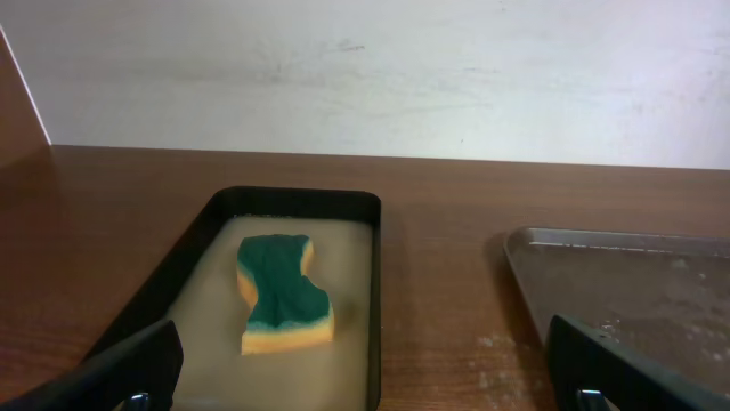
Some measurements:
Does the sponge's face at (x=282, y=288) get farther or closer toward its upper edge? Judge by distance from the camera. farther
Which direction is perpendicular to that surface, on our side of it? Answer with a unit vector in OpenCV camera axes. [0.04, -0.85, -0.52]
